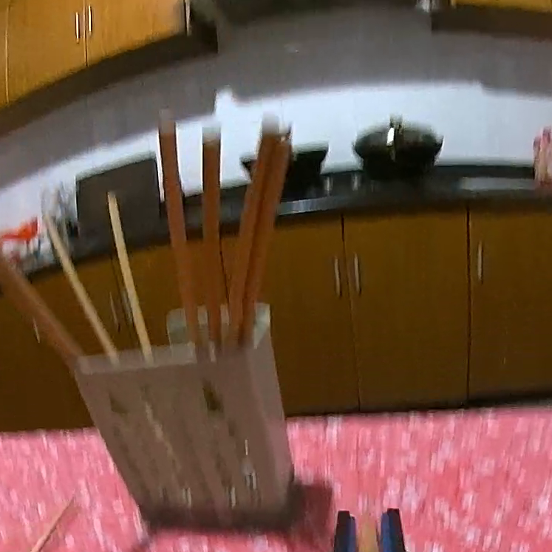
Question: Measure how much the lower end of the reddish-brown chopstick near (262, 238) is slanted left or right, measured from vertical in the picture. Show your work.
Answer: Ends: lower (243, 344); upper (287, 133)
Result: Left by 12°

